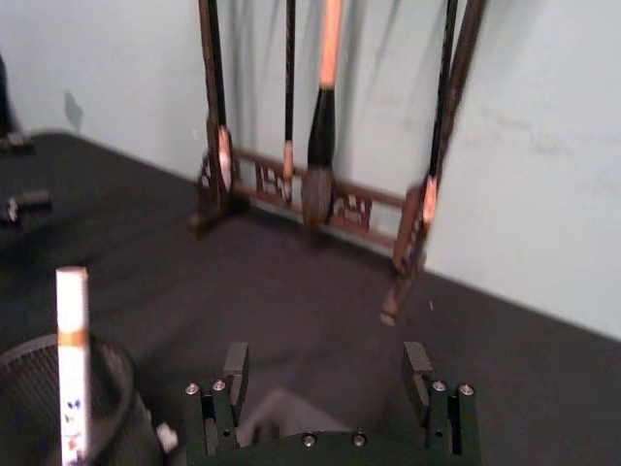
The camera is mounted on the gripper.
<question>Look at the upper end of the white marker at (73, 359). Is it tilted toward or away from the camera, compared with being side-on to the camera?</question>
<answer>Toward the camera</answer>
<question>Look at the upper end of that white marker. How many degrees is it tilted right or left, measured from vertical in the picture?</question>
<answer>Left by 1 deg</answer>
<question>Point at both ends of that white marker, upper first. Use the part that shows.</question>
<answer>(71, 267) and (75, 463)</answer>
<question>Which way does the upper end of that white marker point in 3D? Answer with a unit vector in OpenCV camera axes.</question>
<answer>[0.03, -1.00, -0.07]</answer>
